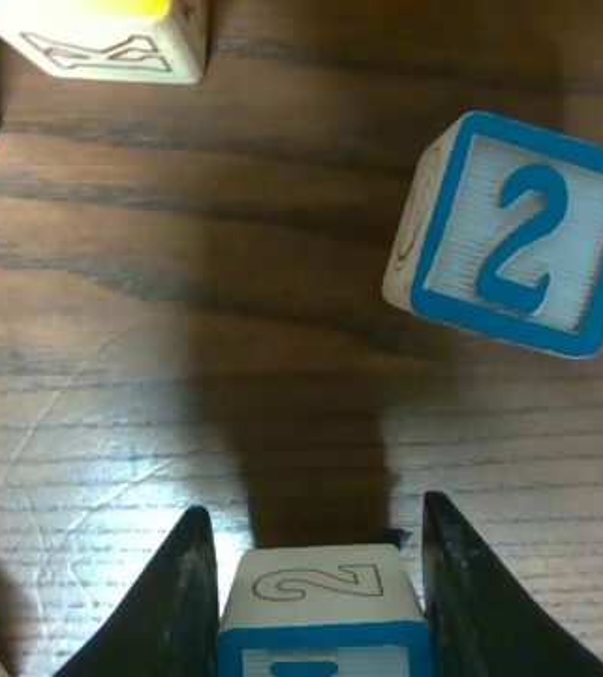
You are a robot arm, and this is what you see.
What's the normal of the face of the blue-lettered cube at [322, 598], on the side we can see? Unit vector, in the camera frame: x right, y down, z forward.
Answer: x=-0.04, y=-1.00, z=-0.01
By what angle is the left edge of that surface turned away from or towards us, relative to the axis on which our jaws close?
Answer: Away by 3 degrees.
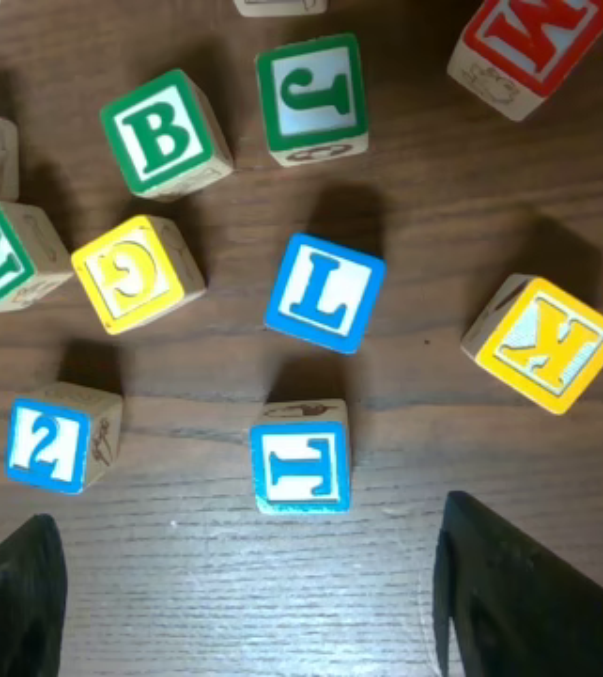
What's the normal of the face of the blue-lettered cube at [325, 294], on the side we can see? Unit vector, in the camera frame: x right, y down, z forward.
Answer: x=-0.09, y=0.12, z=-0.99
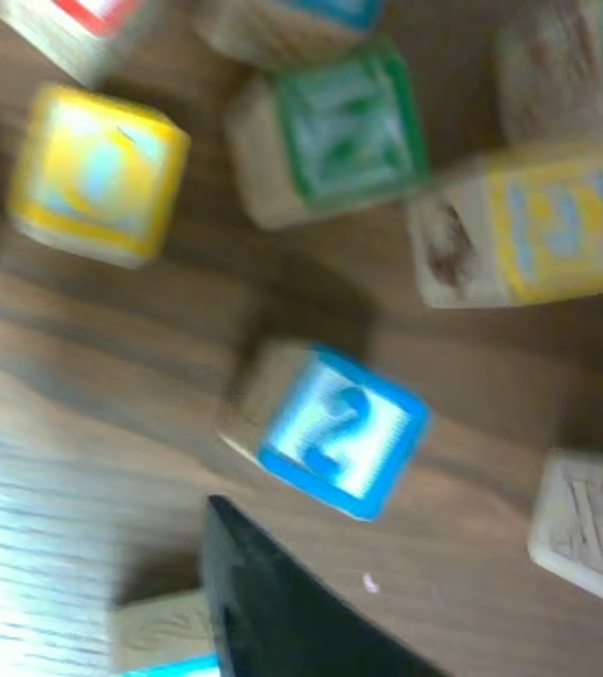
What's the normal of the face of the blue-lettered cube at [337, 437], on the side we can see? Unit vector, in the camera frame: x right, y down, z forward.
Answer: x=0.38, y=0.03, z=-0.93
